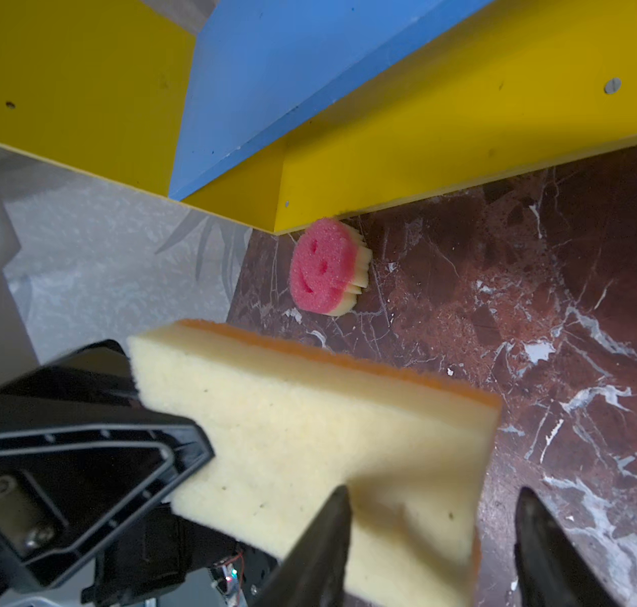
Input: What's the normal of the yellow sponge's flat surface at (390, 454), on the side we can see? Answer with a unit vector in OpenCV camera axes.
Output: (-0.51, 0.25, -0.82)
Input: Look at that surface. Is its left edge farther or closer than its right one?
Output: Farther.
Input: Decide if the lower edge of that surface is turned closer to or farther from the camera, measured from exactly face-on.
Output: Farther.
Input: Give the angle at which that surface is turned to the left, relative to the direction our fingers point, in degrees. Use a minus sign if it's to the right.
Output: 14
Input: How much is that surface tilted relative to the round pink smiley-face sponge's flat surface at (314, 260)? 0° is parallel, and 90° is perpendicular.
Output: 34°.
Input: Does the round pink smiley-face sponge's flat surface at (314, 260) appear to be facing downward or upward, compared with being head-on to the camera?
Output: Up.
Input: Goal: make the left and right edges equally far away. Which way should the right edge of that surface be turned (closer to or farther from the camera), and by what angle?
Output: Turn it farther from the camera by 59°.
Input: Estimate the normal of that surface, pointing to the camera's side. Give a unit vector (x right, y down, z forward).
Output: (-0.83, -0.13, -0.54)
